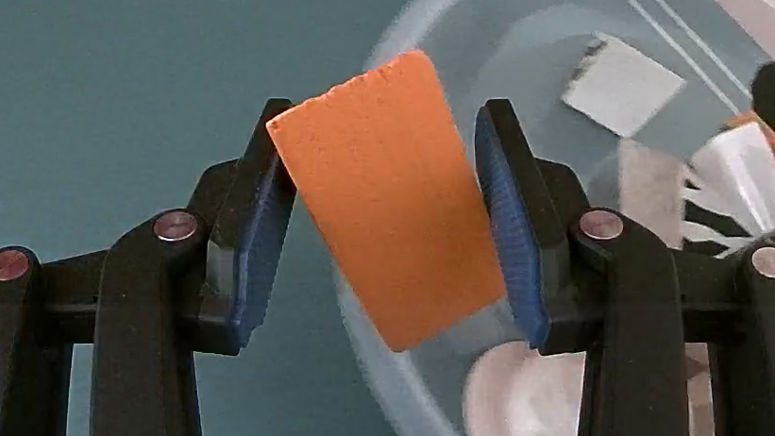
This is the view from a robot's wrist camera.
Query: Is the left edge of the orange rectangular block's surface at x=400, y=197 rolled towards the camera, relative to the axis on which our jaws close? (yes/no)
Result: yes
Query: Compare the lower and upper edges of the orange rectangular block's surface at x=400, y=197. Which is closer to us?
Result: the upper edge
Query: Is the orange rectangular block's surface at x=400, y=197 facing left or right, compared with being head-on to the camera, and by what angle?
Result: 14 degrees right
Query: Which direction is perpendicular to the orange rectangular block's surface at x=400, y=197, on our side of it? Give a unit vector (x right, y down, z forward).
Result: (0.21, 0.39, -0.90)
